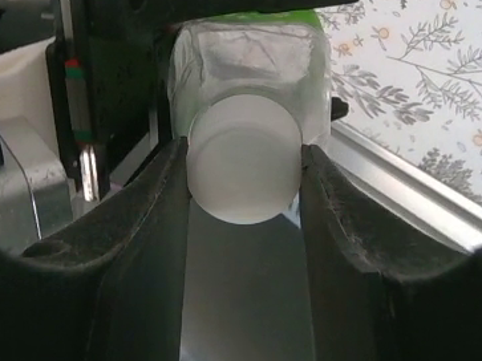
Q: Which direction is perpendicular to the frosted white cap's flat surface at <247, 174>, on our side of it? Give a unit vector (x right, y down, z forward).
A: [-0.06, 0.44, -0.90]
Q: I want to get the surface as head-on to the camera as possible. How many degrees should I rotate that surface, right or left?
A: Turn it right by 3 degrees
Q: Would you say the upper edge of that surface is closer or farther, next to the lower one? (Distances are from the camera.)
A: Closer
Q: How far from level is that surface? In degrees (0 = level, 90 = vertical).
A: 46 degrees
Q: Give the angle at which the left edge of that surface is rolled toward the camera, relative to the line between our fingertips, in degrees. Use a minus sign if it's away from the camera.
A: -2
